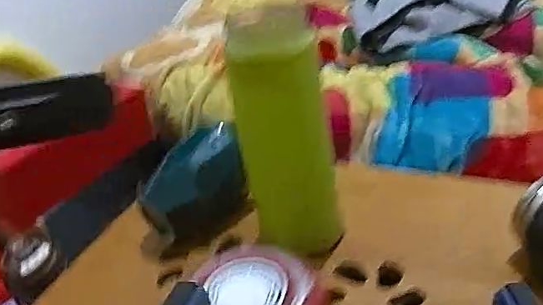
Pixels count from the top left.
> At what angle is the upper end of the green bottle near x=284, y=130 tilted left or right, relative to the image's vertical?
6° left
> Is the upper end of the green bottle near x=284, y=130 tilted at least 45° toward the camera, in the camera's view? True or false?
false
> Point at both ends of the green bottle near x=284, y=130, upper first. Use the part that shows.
x=271, y=4 and x=298, y=256
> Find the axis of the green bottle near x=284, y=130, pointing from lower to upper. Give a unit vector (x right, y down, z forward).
(-0.11, -0.88, -0.47)
